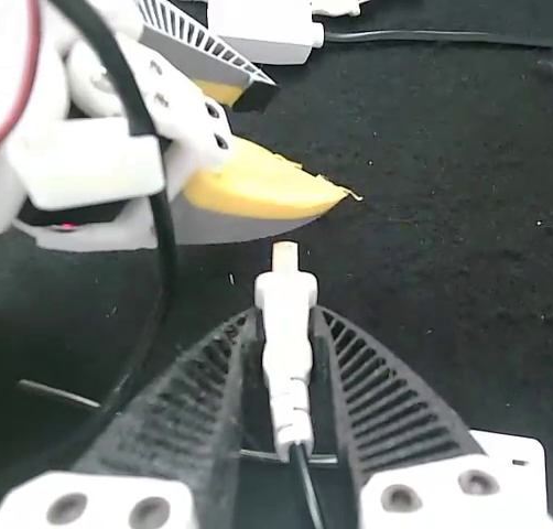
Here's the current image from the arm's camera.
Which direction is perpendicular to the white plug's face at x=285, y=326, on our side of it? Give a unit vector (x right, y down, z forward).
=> [0.06, -0.53, -0.85]
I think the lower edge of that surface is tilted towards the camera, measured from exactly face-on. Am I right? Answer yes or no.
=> Yes
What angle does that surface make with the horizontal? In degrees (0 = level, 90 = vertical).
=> 10 degrees
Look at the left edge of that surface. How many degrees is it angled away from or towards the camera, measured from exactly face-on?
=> Towards by 5 degrees
